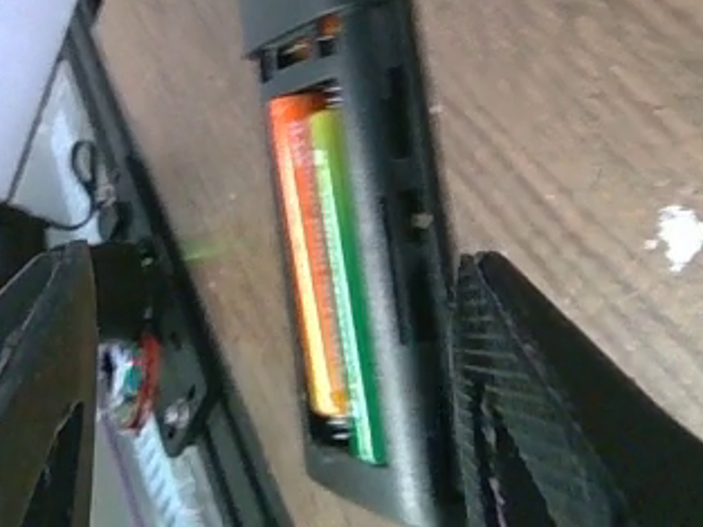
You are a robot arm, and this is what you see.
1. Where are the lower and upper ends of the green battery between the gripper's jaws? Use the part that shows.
(373,464) and (324,108)
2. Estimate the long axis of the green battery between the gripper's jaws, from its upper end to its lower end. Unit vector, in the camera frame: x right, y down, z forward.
x=0.14, y=0.99, z=0.00
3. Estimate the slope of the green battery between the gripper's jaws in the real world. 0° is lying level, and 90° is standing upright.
5°
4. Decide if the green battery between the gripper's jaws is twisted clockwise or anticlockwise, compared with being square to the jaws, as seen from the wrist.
anticlockwise
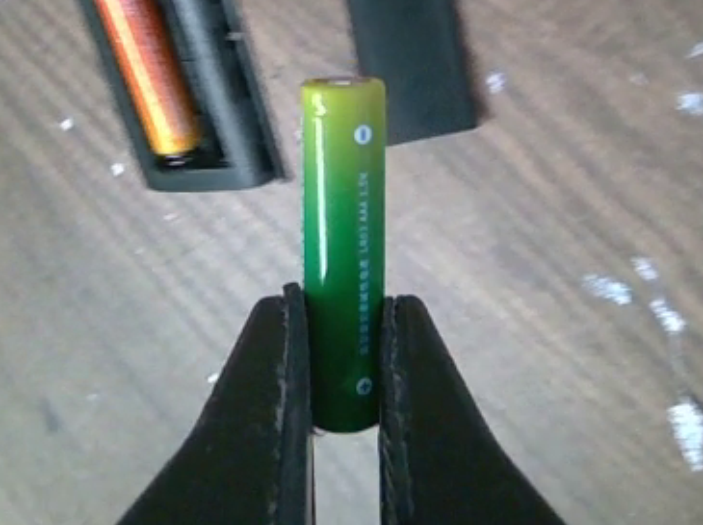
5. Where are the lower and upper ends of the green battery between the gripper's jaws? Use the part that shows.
(348,431) and (339,78)
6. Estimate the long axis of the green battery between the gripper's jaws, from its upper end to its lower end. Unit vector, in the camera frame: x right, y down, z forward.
x=0.03, y=0.96, z=0.28
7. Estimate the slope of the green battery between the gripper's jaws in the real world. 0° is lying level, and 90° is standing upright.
2°
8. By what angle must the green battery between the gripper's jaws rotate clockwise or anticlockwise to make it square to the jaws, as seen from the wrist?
turn it clockwise by 2°
